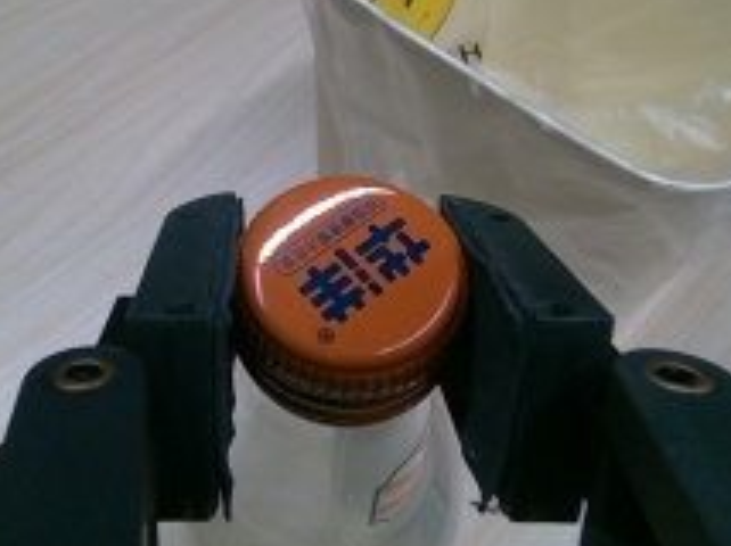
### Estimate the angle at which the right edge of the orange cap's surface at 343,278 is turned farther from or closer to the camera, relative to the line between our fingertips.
Closer to the camera by 1 degree.

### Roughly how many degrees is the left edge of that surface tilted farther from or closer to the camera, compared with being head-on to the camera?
Closer to the camera by 4 degrees.

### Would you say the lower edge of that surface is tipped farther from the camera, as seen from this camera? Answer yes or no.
No.

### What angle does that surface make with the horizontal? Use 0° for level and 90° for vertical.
6 degrees.

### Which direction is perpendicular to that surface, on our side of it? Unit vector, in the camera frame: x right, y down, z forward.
(0.08, -0.58, -0.81)

